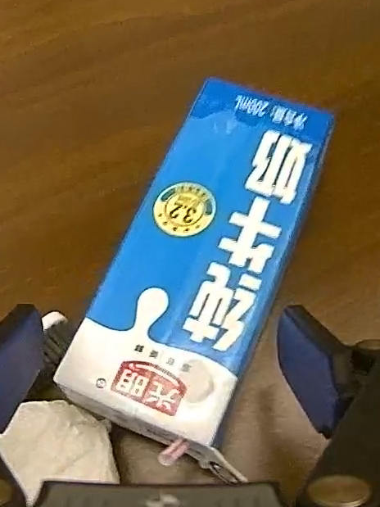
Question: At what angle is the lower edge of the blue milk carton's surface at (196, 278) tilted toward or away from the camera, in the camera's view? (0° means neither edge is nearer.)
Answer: 23 deg toward

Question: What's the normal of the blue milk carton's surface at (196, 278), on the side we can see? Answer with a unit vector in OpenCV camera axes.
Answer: (-0.01, -0.43, -0.90)

